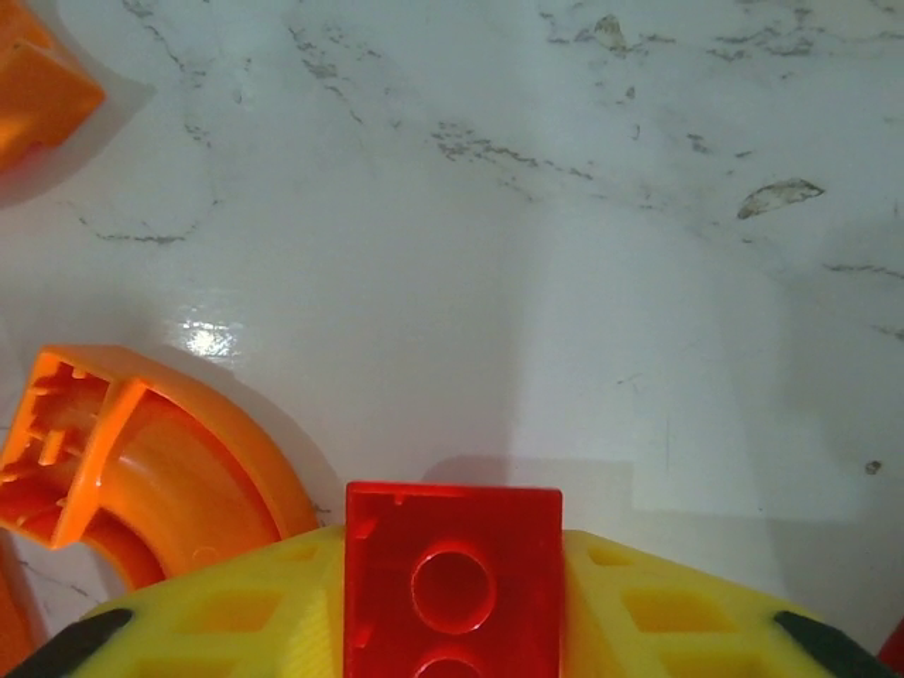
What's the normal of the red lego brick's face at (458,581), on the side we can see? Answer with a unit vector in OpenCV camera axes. [-0.03, -0.03, -1.00]
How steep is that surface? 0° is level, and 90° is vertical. 5°
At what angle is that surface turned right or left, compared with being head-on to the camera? 1° left
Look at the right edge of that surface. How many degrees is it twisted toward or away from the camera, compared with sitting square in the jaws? 1° toward
